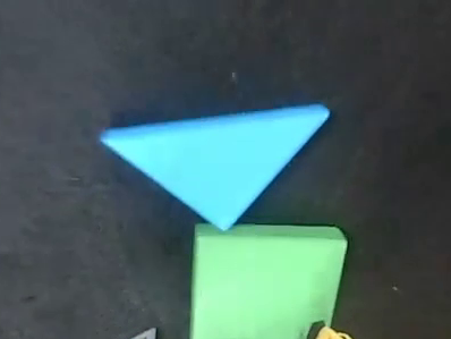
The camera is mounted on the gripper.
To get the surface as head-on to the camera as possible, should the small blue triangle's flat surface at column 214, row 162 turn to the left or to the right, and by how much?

Turn it to the left by 1 degree.

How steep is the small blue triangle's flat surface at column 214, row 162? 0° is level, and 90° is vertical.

3 degrees.

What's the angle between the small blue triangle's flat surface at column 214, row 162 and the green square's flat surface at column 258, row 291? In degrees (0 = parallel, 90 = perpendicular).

1 degree.

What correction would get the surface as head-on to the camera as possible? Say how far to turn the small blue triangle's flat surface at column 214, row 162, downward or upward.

Turn it upward by 20 degrees.

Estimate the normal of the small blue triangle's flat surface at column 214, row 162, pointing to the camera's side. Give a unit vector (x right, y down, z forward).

x=0.04, y=0.35, z=-0.94

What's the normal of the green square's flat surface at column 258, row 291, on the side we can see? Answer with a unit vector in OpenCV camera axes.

x=0.06, y=0.34, z=-0.94

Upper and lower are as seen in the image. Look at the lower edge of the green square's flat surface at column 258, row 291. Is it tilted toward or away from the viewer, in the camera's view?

Away from the viewer.

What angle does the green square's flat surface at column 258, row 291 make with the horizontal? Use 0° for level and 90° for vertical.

2 degrees.

